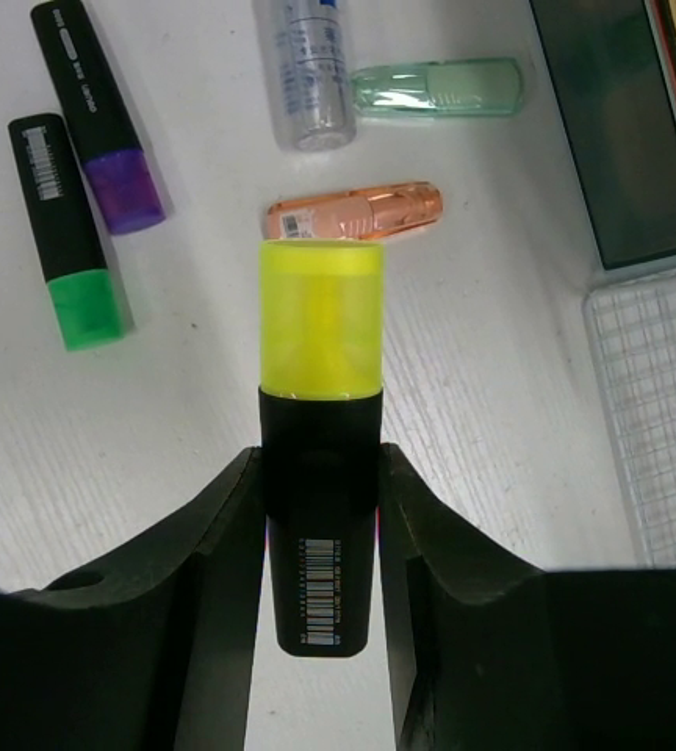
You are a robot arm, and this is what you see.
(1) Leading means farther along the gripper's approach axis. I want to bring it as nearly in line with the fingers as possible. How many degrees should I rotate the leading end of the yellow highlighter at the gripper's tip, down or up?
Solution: turn it down by 59°
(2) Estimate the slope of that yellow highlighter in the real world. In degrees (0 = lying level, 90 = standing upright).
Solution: 17°
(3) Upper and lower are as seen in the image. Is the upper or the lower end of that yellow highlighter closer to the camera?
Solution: the upper end
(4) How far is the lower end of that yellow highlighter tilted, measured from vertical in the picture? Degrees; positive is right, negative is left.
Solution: 1
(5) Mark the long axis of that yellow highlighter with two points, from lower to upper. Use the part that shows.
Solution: (326, 657) and (318, 241)
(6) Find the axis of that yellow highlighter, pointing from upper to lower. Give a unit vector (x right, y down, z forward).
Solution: [0.01, 0.95, 0.32]
